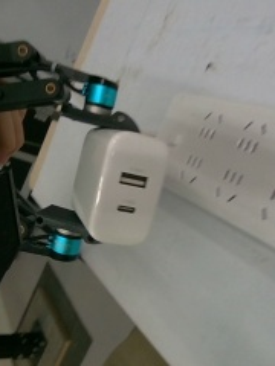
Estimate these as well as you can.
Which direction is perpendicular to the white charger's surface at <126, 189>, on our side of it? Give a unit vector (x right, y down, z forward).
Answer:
x=0.28, y=0.19, z=-0.94
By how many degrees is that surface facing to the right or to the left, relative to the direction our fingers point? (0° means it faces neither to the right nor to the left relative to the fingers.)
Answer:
16° right
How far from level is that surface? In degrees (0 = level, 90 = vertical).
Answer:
72°
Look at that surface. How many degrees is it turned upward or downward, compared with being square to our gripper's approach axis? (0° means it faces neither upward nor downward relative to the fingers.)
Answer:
7° up
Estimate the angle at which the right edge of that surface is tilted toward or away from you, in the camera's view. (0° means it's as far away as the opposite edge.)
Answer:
15° away
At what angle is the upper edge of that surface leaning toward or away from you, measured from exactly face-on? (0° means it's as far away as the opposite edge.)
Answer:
13° toward
